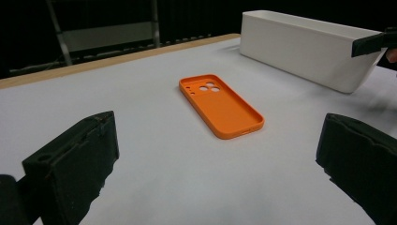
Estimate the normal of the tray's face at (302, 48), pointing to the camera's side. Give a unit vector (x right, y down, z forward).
x=-0.75, y=0.39, z=-0.54
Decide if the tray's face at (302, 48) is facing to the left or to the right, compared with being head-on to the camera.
Left
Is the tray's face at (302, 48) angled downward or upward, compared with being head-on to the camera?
Down
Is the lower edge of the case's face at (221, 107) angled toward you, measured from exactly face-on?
Yes
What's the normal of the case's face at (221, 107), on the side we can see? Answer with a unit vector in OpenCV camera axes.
x=0.07, y=-0.80, z=-0.59
